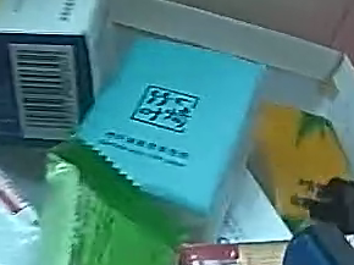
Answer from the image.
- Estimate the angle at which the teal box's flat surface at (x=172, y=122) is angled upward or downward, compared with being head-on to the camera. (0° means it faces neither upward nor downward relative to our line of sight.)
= 47° up
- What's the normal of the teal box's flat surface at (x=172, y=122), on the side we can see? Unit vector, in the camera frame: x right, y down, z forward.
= (0.07, -0.72, -0.69)
